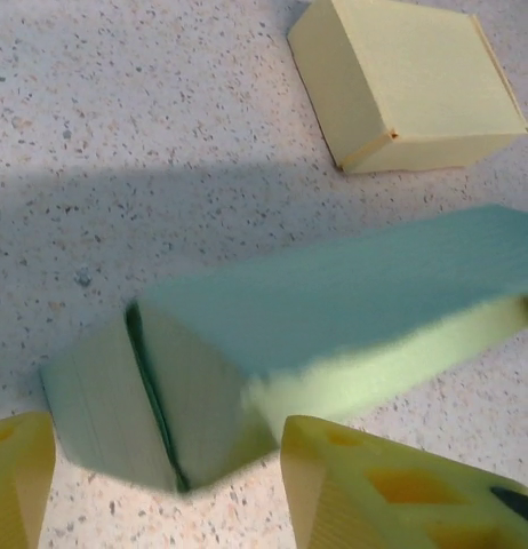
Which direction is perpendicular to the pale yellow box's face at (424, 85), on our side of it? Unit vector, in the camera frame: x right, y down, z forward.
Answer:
x=0.57, y=-0.28, z=-0.78
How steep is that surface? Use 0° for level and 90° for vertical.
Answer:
1°
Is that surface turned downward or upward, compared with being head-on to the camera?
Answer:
Up
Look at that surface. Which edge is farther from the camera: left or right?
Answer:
Right
